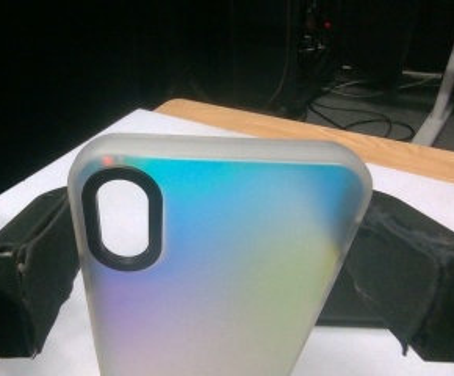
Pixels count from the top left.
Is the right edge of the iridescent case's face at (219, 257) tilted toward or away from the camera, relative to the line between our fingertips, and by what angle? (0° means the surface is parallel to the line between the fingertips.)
0°
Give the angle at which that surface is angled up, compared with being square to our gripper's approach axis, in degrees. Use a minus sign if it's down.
-12
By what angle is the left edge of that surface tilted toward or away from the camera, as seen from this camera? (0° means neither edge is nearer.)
Toward the camera by 9°
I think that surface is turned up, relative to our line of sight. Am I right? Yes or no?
No
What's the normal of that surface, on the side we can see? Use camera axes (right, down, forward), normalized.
x=0.14, y=0.50, z=-0.86
